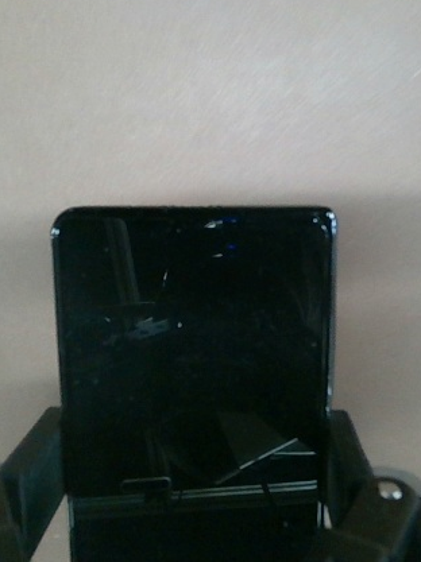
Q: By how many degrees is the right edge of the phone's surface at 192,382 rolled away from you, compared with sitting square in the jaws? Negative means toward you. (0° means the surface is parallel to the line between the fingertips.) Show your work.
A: Normal (right, down, forward): x=0.01, y=0.19, z=-0.98
Line between the fingertips: x=1.00, y=-0.01, z=-0.04
Result: 3
